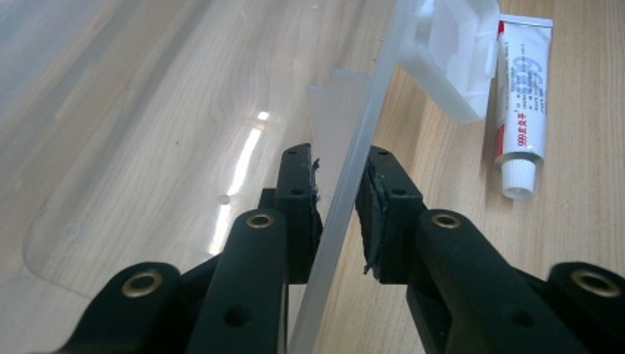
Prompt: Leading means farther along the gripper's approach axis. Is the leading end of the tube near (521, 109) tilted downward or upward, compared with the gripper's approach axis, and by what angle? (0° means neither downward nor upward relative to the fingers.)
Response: Up by 46°

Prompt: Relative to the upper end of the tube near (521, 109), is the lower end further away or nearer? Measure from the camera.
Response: Nearer

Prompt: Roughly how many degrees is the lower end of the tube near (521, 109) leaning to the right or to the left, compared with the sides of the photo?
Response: Left by 4°

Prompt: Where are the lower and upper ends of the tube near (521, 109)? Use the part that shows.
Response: (516, 198) and (528, 10)

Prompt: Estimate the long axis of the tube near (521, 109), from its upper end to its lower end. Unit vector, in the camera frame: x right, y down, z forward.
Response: (-0.33, 0.85, -0.42)

